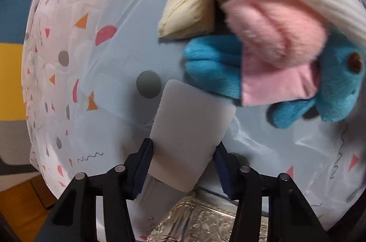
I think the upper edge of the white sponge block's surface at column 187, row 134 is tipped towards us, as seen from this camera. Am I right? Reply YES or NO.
YES
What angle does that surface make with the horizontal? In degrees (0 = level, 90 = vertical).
3 degrees.
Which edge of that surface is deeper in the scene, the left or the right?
The left edge.
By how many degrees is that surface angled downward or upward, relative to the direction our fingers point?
Upward by 7 degrees.
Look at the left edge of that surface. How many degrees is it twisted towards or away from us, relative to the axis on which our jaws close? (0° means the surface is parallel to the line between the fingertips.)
Away from us by 16 degrees.
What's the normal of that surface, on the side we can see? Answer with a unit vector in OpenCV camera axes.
(-0.25, 0.25, -0.94)
